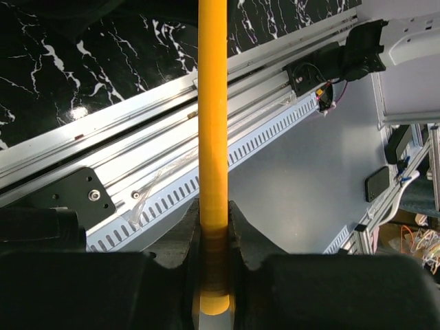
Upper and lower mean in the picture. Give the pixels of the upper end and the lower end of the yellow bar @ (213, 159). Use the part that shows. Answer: (210, 0) and (216, 314)
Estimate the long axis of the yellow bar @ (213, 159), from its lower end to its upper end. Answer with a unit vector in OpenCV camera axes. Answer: (-0.02, -0.99, -0.12)
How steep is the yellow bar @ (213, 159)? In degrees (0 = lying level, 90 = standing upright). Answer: 2 degrees.
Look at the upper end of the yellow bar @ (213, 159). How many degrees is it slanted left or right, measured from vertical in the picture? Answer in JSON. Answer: {"direction": "left", "degrees": 1}
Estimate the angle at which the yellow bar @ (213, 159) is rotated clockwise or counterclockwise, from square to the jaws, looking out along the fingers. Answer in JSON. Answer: {"direction": "counterclockwise", "degrees": 2}
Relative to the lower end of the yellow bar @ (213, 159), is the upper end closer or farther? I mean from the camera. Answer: Closer.
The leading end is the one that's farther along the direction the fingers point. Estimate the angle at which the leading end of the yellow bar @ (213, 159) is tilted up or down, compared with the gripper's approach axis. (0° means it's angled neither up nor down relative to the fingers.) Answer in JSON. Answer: {"direction": "up", "degrees": 48}
